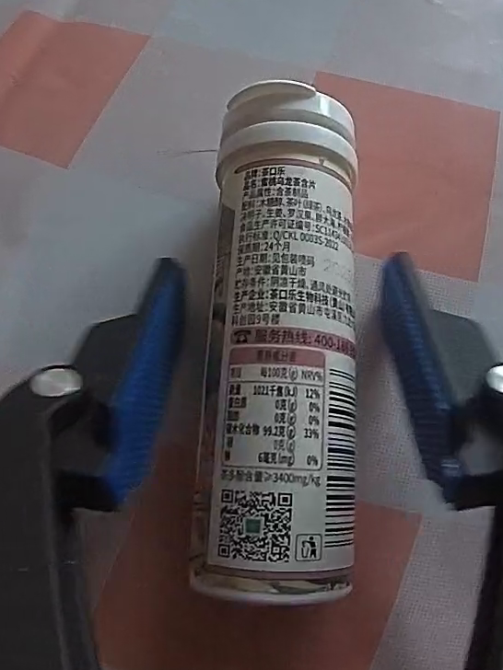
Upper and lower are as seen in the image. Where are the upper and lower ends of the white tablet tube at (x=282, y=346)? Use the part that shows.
(x=292, y=81) and (x=270, y=604)
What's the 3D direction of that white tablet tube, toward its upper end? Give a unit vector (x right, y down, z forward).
[0.06, -0.96, 0.26]
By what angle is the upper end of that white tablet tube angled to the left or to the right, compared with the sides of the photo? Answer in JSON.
{"direction": "right", "degrees": 2}
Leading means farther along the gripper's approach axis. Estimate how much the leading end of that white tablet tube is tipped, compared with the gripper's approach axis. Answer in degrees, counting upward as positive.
40
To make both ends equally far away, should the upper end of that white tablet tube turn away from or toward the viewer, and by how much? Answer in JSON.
{"turn": "toward", "degrees": 18}
